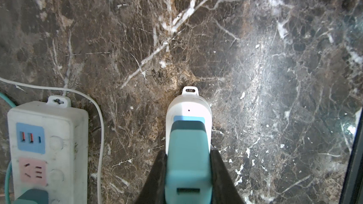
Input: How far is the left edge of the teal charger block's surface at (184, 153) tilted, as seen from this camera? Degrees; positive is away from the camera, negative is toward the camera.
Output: -2
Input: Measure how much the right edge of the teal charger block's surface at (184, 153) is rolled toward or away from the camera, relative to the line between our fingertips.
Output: away by 2 deg
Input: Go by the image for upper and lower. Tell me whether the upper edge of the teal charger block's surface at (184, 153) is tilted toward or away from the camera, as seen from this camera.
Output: away
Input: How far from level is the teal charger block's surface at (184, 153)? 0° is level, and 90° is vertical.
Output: 73 deg
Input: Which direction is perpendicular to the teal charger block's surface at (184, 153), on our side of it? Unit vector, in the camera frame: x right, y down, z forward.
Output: (0.02, -0.80, -0.60)
